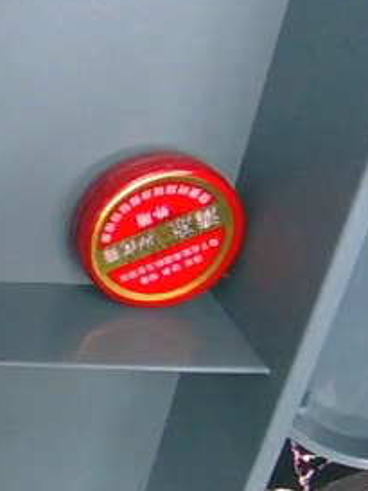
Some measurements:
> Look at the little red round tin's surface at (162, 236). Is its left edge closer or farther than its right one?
closer
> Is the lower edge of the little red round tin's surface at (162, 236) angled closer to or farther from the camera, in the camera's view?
farther
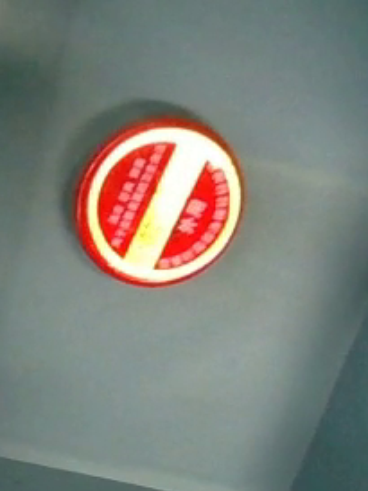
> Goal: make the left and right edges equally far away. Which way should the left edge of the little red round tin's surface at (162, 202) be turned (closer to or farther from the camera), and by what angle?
turn it farther from the camera by 8°
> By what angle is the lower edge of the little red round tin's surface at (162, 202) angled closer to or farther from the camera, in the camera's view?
farther by 6°
